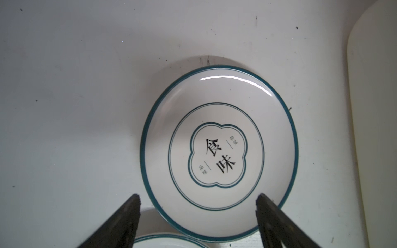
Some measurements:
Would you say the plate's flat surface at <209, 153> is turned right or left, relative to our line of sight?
Right.
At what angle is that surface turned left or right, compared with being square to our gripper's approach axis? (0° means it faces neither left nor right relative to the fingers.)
Right by 9°.
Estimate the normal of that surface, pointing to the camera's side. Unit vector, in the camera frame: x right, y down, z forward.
(0.16, -0.02, -0.99)
